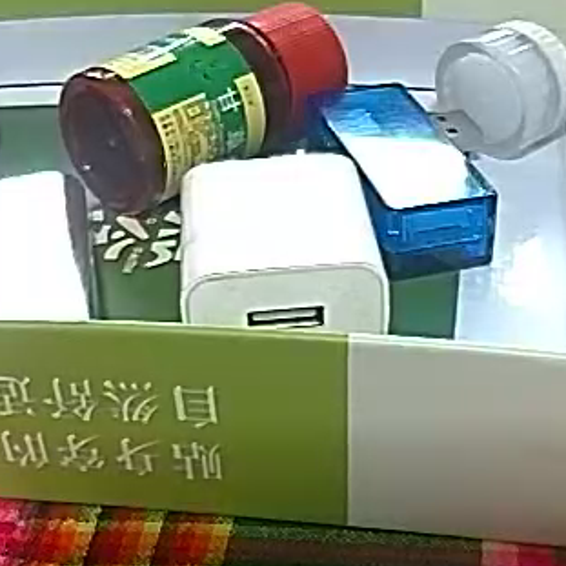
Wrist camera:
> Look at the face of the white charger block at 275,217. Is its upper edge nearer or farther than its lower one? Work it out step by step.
Normal (right, down, forward): (-0.04, -0.82, -0.57)
Result: farther
